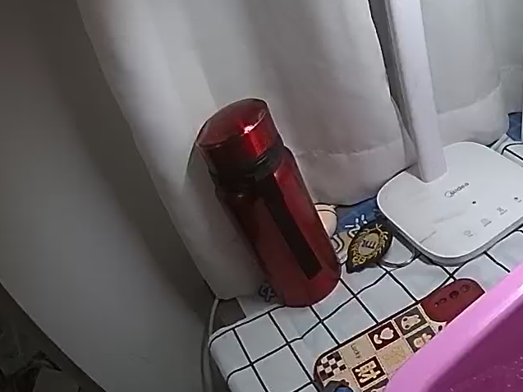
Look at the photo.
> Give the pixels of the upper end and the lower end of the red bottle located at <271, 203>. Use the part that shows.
<231, 103> and <318, 301>
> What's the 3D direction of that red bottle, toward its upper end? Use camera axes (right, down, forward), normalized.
(-0.39, -0.81, -0.44)
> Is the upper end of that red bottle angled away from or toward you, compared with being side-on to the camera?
toward me
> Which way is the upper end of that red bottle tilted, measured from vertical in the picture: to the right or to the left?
to the left
